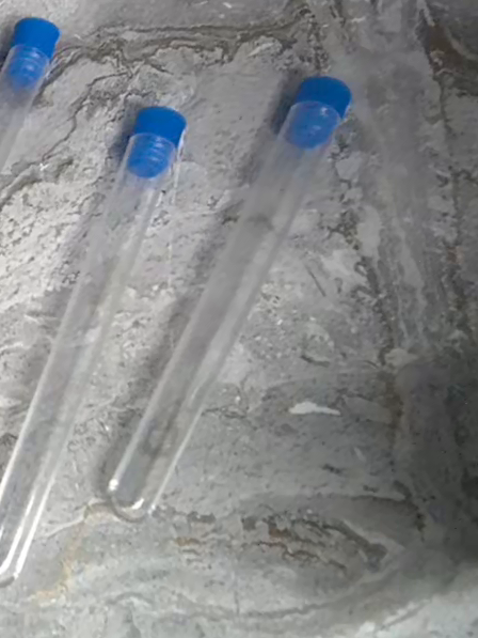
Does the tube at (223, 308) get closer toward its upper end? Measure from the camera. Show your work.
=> Ends: upper (335, 78); lower (121, 516)
Axis, lower to upper (right, down, forward): x=0.38, y=-0.84, z=0.39
Result: no
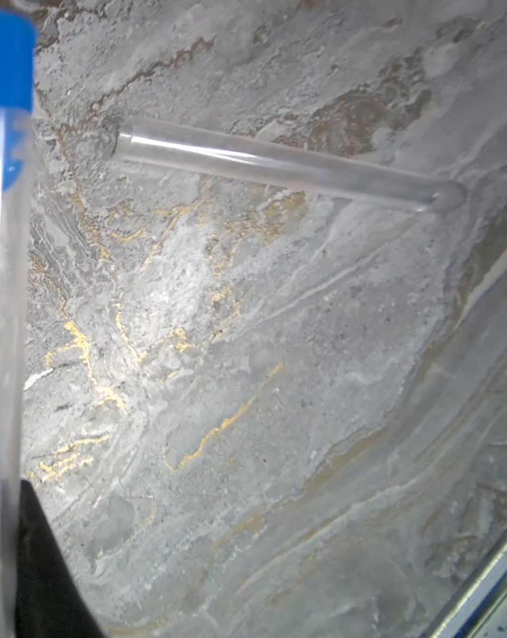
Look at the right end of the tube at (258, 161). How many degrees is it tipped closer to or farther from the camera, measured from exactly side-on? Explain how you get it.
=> Ends: right (465, 198); left (117, 135)
Axis, left to right (right, down, forward): x=0.75, y=0.12, z=0.65
Result: farther from the camera by 40°
